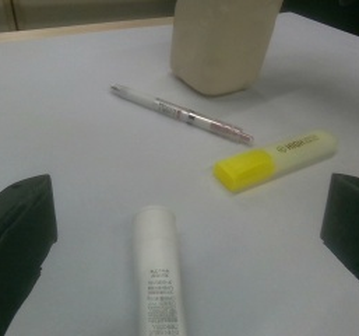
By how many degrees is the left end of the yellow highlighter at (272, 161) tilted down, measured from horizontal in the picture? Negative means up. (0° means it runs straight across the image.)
19
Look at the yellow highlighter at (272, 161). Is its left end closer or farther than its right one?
closer
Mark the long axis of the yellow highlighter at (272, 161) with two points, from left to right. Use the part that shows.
(216, 181) and (336, 140)
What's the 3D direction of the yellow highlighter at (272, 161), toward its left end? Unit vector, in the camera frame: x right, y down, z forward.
[-0.85, 0.26, -0.46]
